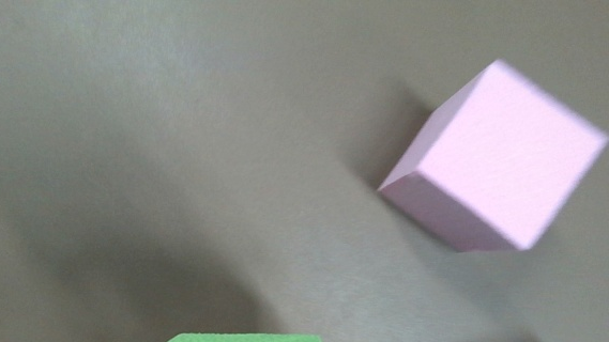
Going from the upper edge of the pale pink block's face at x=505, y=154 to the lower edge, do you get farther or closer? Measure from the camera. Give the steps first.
Normal (right, down, forward): [0.08, -0.22, -0.97]
Result: Closer.
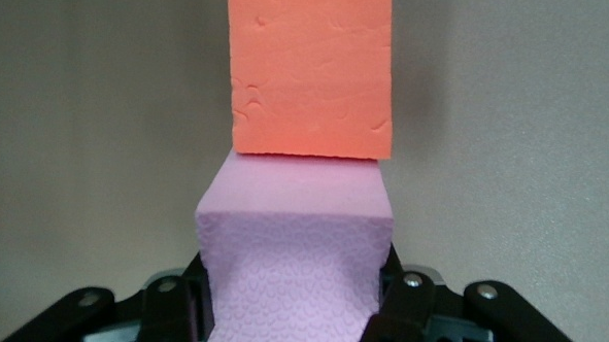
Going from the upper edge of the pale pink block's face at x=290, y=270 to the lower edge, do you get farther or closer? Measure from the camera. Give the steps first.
Normal (right, down, forward): [-0.06, 0.38, -0.92]
Result: Farther.
